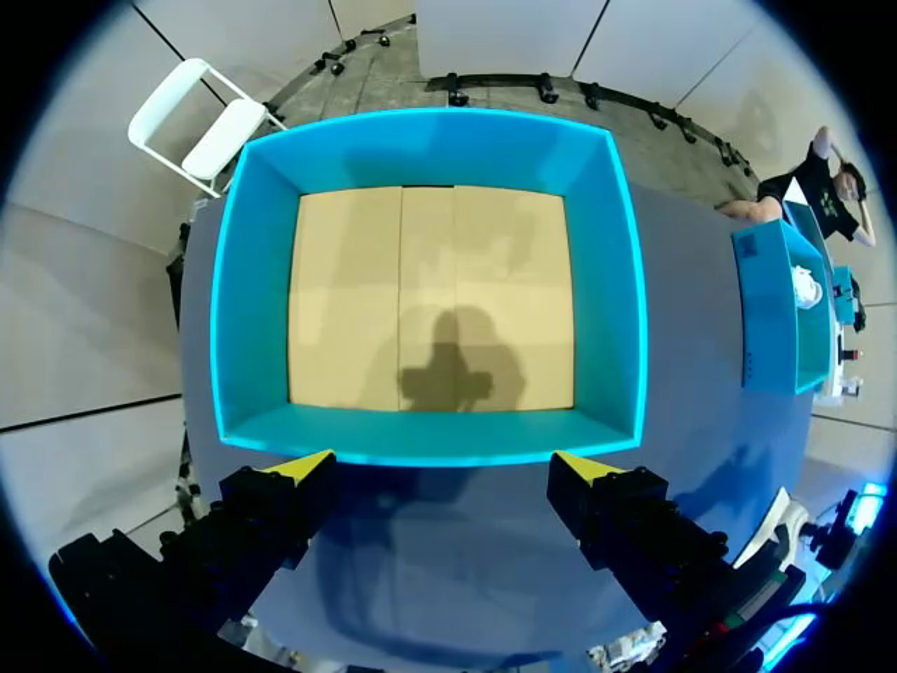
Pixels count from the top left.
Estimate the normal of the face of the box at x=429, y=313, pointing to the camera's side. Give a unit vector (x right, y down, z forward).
x=0.02, y=-0.02, z=-1.00

